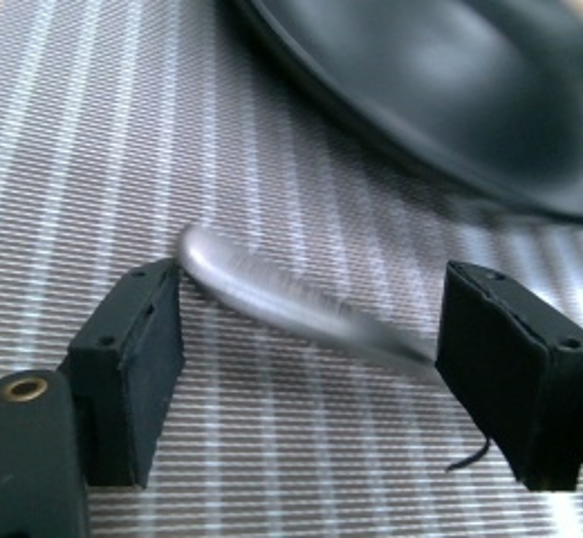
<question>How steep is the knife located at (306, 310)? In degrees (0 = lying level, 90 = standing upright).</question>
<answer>2 degrees.</answer>
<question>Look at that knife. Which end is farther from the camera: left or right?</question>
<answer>The right end.</answer>
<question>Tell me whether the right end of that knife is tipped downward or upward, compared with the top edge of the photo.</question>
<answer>Downward.</answer>
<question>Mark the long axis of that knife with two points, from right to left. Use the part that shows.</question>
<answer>(447, 374) and (174, 249)</answer>
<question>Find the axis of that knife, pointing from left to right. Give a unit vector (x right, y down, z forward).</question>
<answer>(0.88, 0.42, 0.23)</answer>
